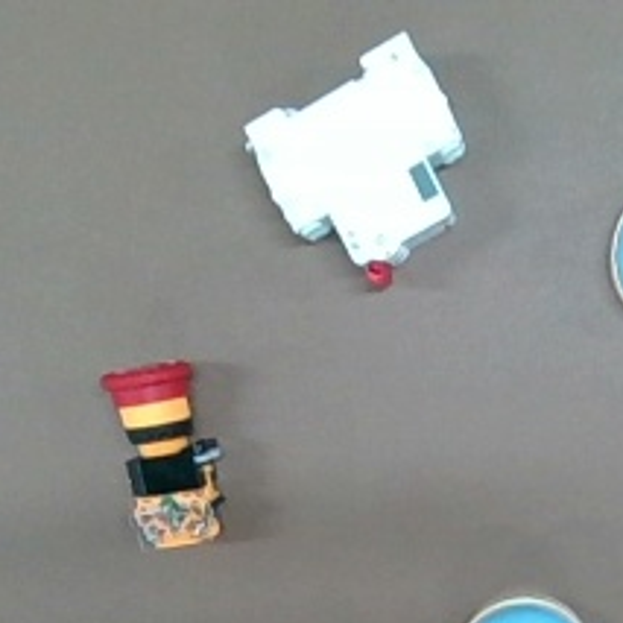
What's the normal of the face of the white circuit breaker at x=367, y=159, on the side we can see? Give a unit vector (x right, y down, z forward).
(-0.17, -0.05, -0.98)
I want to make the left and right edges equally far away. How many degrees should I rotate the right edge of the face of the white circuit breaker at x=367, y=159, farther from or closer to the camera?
turn it 7 degrees farther from the camera
